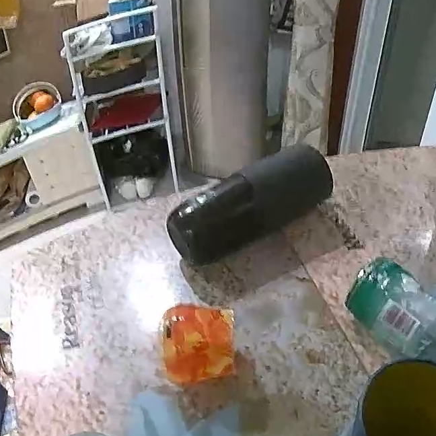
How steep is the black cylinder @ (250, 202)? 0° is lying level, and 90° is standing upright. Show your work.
Ends: right (326, 162); left (176, 248)
Axis, left to right (right, down, forward): [0.82, -0.50, 0.29]
Up: [-0.10, -0.76, -0.64]
Result: 7 degrees
